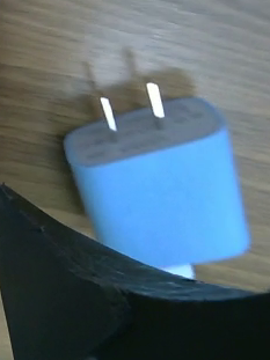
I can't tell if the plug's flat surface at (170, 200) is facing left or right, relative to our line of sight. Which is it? Right.
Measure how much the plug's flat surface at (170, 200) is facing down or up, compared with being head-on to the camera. 31° down.
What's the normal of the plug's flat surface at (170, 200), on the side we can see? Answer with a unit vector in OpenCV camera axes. x=0.23, y=0.47, z=-0.85
